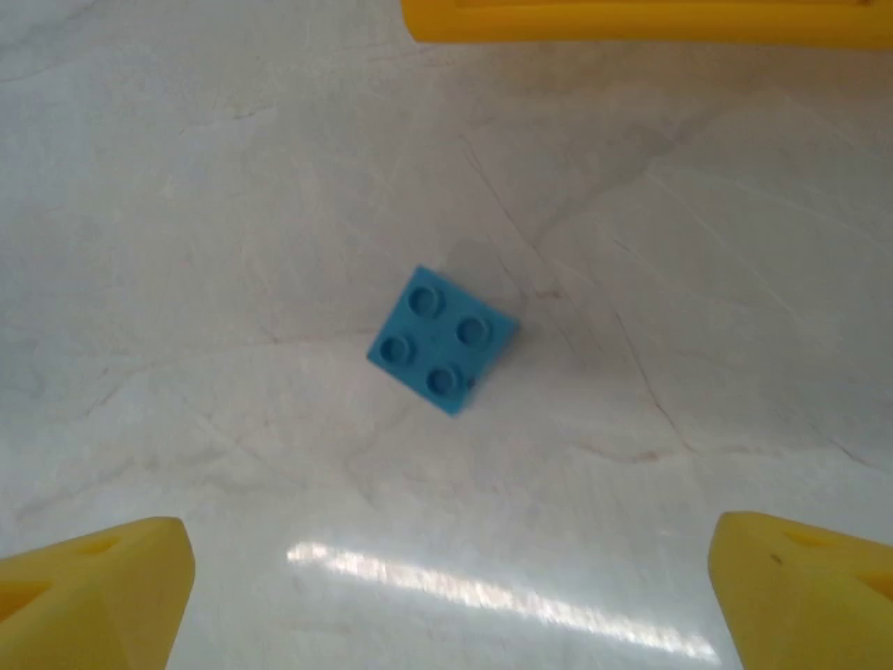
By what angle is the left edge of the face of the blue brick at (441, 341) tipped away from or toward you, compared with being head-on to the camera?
Away from me by 14°
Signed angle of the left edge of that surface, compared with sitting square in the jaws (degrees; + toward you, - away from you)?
-14
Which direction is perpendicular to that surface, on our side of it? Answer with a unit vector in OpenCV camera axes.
[-0.24, 0.00, -0.97]
